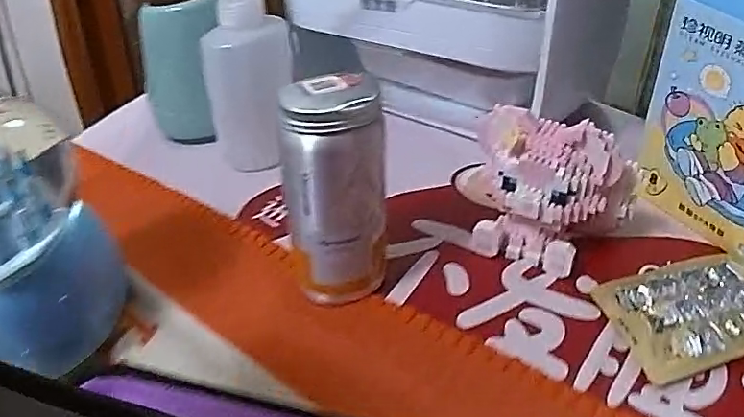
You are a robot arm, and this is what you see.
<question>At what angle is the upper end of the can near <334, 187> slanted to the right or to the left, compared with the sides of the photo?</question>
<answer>1 deg to the left.</answer>
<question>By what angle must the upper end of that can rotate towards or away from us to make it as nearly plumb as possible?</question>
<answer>Turn it 7 deg towards us.</answer>
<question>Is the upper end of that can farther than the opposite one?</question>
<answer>No.</answer>
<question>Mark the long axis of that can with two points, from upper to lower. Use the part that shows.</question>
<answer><336, 73> and <339, 302></answer>
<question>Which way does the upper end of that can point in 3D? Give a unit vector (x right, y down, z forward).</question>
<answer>(0.00, -0.88, -0.48)</answer>
